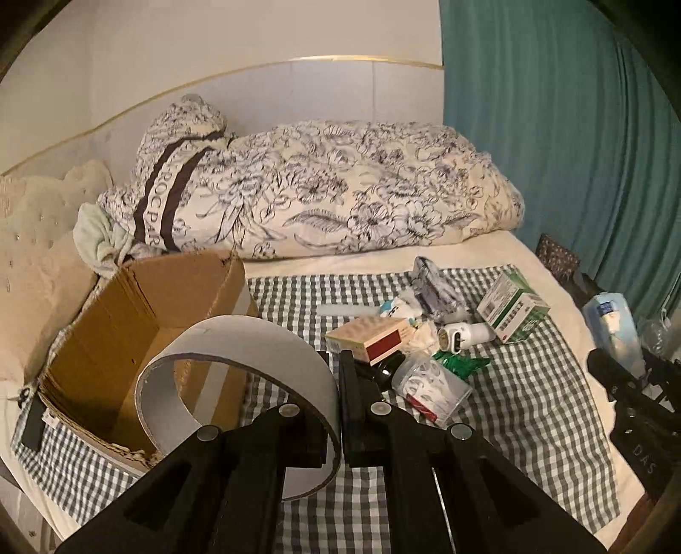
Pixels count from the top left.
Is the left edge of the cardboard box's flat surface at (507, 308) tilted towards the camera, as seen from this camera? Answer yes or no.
no
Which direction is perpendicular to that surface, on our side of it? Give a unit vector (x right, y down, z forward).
(-0.88, -0.10, -0.46)
